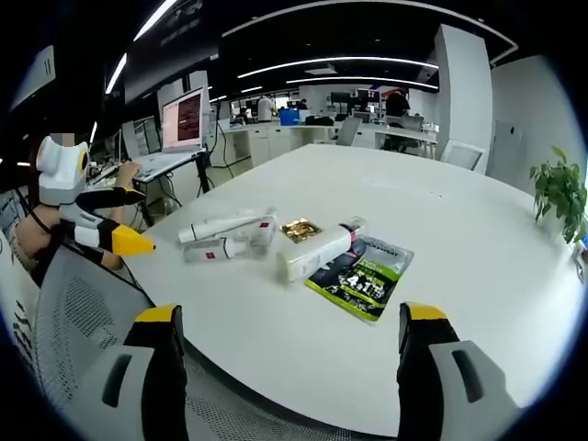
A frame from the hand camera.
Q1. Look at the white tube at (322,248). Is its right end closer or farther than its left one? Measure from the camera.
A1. Farther.

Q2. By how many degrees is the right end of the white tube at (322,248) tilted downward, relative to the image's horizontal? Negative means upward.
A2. -31

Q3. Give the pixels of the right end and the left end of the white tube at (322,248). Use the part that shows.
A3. (364,221) and (278,273)

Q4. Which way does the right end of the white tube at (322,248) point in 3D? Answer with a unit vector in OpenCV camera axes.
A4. (0.81, -0.38, 0.44)

